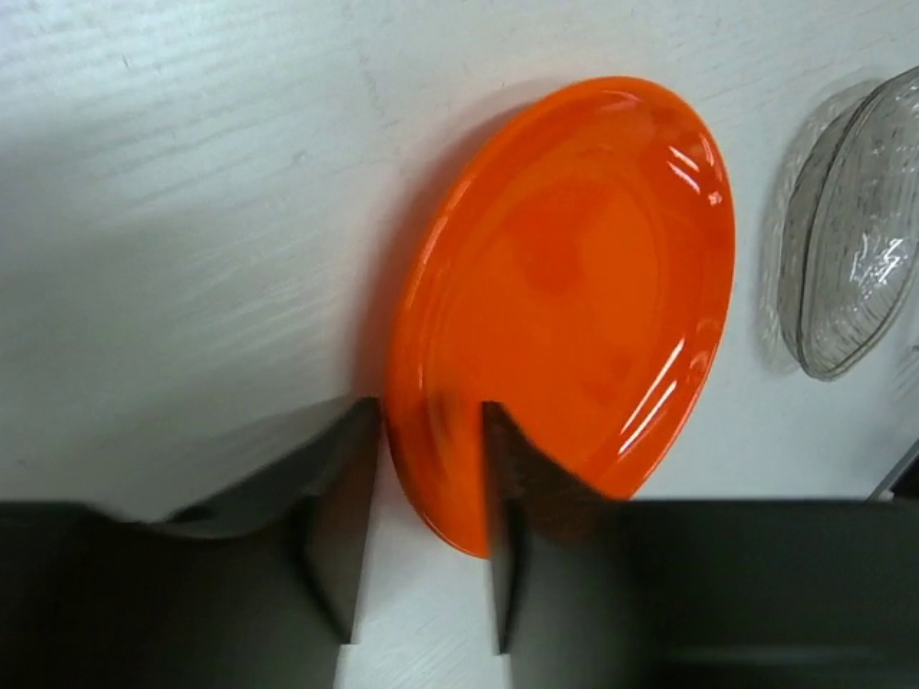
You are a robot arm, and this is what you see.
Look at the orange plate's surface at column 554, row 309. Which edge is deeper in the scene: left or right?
The right edge

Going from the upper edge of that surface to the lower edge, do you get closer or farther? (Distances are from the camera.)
Farther

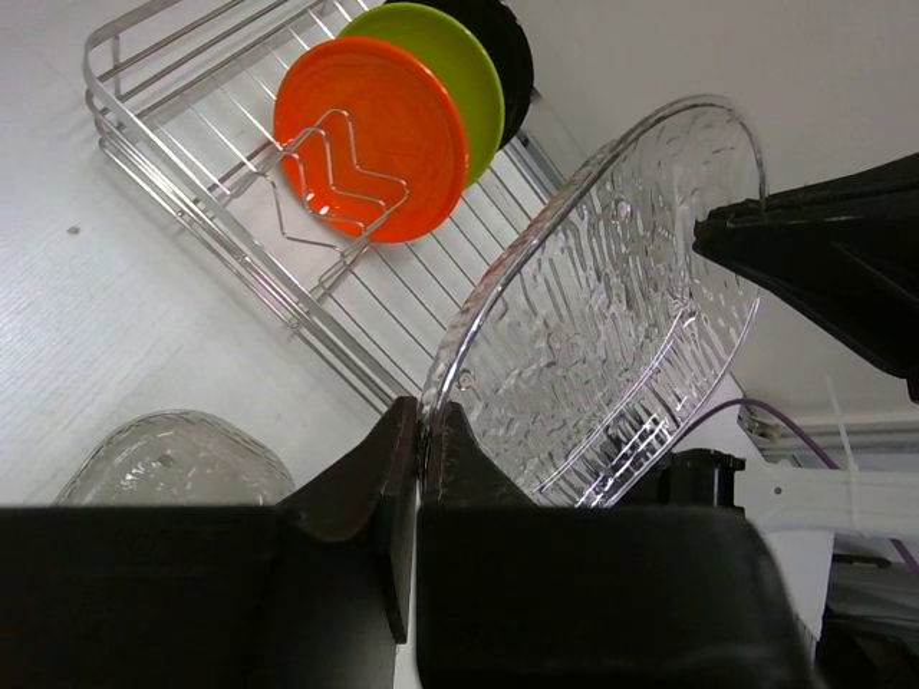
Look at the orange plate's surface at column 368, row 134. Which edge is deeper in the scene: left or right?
The left edge

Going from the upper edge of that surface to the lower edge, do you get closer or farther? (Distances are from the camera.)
Farther

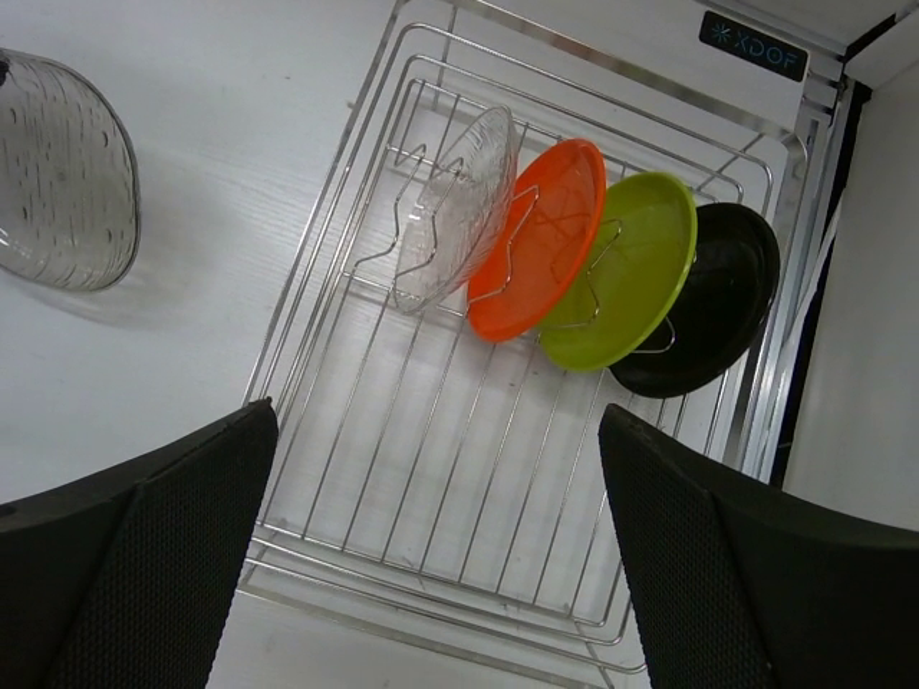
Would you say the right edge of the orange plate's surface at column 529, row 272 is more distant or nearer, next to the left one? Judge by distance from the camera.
Nearer

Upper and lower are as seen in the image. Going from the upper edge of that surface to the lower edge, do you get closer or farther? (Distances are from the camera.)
Closer

